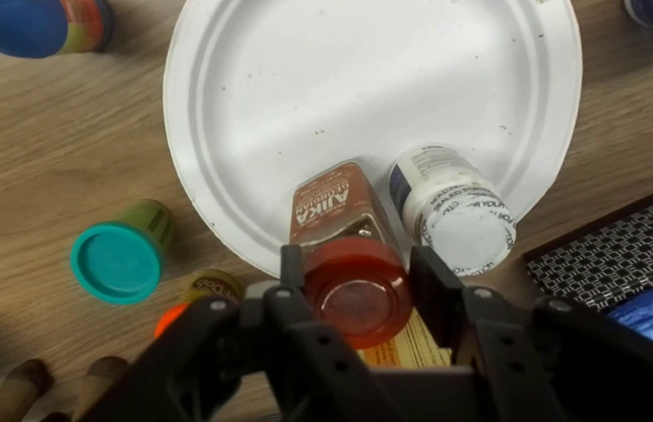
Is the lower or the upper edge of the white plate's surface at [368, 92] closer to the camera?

the upper edge

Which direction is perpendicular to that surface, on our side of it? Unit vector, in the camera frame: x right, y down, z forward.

[0.03, 0.41, -0.91]

